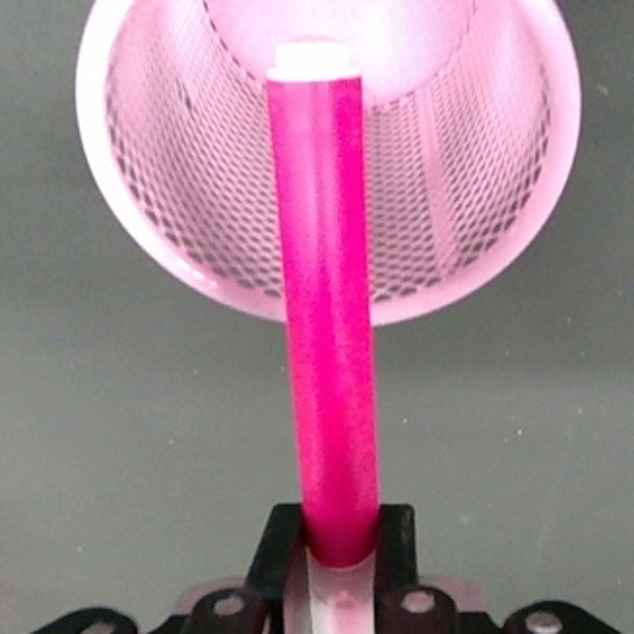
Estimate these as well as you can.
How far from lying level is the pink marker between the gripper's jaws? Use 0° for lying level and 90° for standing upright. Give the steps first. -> Ends: upper column 315, row 40; lower column 344, row 567
Axis, lower to upper (right, down, forward): (-0.06, -0.92, -0.39)
Up: (-0.04, 0.66, -0.75)
Result: 18°
